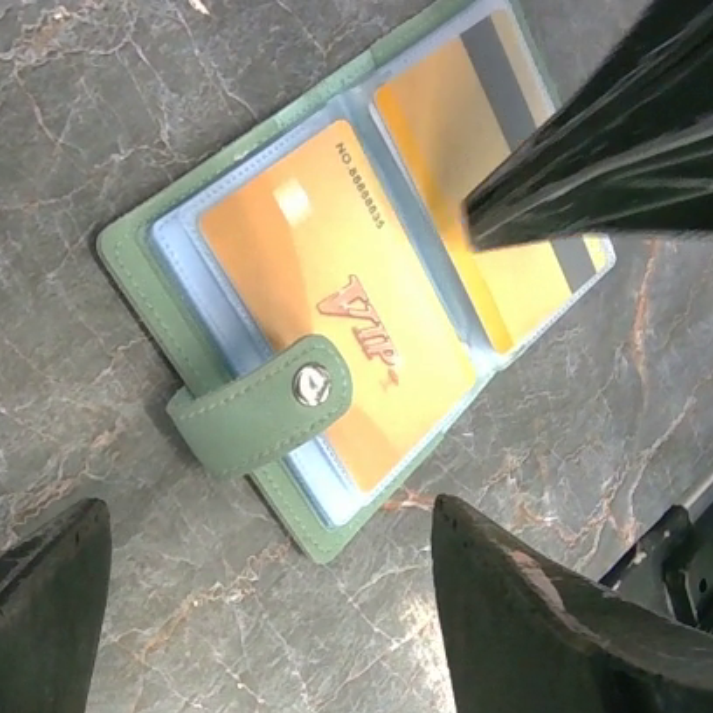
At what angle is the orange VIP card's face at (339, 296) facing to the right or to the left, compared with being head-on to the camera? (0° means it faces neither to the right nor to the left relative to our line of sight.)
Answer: 36 deg to the right
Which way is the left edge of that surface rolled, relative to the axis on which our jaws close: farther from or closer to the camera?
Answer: closer to the camera
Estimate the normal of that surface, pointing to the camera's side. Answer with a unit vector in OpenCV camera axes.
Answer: [0.61, -0.02, -0.79]
